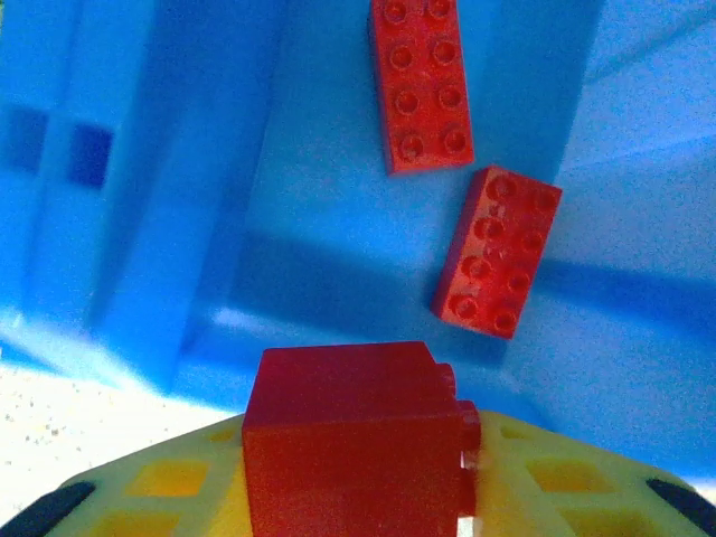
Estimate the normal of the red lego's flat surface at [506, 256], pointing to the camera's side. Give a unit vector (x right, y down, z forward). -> [-0.01, 0.09, -1.00]
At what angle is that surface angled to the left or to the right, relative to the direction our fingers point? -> 0°
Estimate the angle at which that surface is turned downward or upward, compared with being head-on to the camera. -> down by 4°
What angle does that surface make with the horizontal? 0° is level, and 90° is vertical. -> 3°
